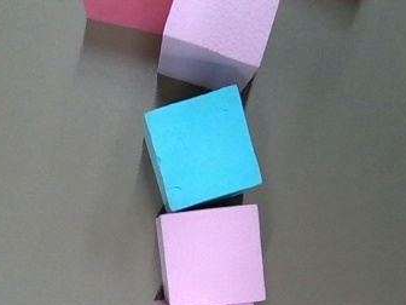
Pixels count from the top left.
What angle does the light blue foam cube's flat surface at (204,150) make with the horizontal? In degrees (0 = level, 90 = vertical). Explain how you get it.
Normal (right, down, forward): (0.13, -0.17, -0.98)
Up: (0.13, -0.16, -0.98)
Result: 0°

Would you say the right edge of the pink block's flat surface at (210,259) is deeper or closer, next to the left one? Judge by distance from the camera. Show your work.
Normal (right, down, forward): (0.14, -0.17, -0.98)
Result: deeper

